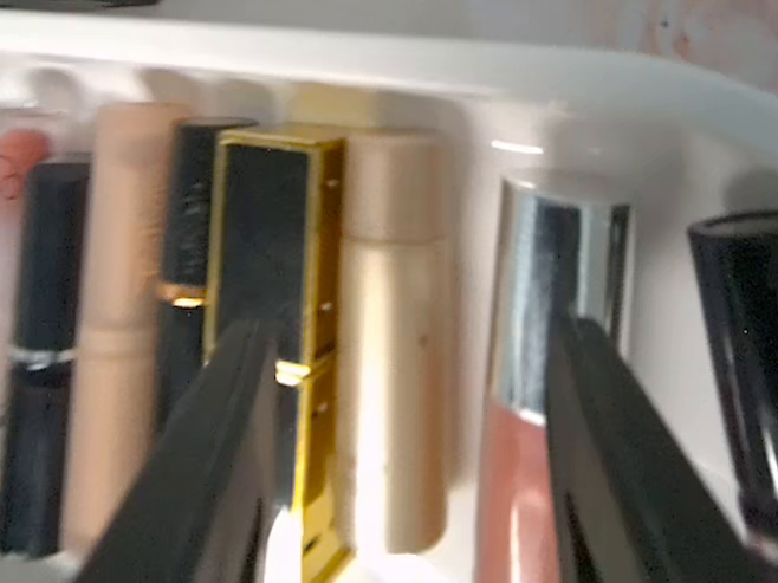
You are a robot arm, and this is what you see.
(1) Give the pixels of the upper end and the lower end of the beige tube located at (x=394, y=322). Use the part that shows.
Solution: (x=393, y=131) and (x=394, y=553)
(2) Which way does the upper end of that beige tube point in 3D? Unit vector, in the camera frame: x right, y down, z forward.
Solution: (0.00, -0.96, -0.27)
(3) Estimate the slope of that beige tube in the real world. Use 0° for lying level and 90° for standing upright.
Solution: 1°
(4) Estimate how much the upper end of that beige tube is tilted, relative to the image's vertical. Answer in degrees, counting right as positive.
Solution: 0
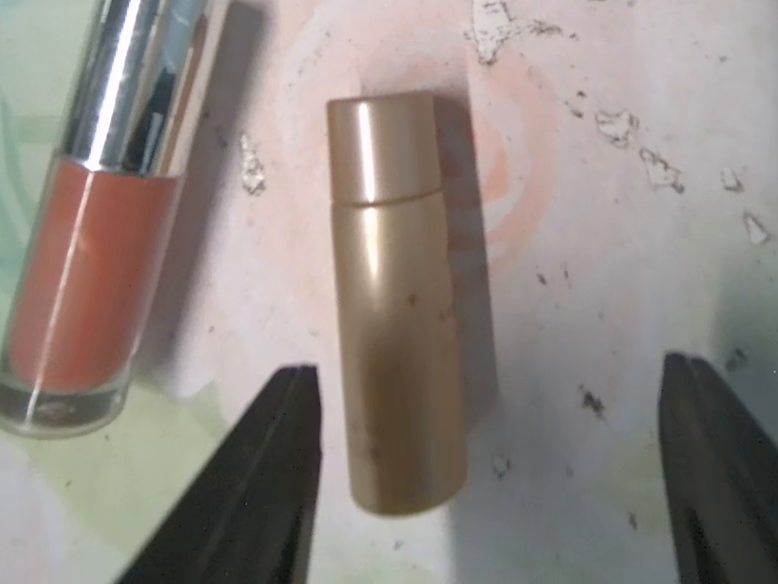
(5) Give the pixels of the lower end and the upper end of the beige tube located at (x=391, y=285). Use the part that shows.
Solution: (x=410, y=513) and (x=376, y=95)
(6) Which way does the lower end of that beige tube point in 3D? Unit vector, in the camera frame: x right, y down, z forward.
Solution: (0.11, 0.95, 0.28)
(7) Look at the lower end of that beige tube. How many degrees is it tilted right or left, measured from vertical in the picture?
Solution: 5° right
